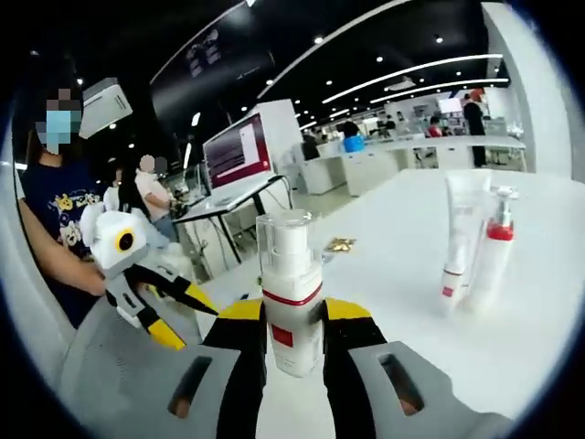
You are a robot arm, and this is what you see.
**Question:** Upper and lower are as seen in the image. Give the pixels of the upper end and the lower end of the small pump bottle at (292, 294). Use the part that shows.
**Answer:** (286, 210) and (299, 377)

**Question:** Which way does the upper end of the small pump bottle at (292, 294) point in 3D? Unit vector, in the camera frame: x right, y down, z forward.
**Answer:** (-0.06, -0.98, -0.21)

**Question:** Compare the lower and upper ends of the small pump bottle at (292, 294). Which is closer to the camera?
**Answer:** upper

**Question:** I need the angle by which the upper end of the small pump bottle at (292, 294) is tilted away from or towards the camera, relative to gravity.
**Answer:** away by 3 deg

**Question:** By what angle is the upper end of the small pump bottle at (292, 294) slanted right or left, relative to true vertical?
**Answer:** right by 15 deg

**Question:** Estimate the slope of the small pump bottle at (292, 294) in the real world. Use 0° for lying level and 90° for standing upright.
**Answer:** 75 deg

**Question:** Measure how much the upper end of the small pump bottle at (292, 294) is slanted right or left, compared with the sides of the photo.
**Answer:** left by 4 deg

